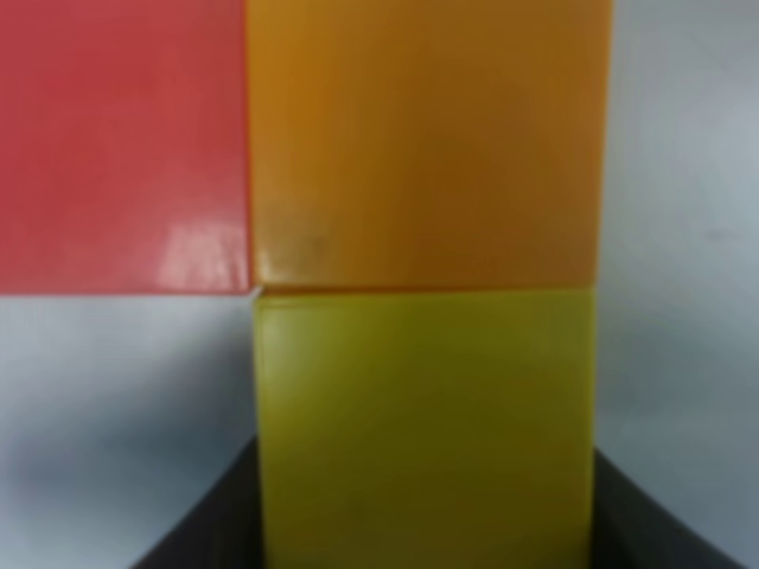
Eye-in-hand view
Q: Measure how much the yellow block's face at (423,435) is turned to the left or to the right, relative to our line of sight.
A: Right by 4°.
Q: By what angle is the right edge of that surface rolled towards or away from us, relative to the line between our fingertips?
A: 0°.
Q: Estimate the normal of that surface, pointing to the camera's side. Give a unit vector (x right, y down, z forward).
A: (0.00, 0.06, -1.00)
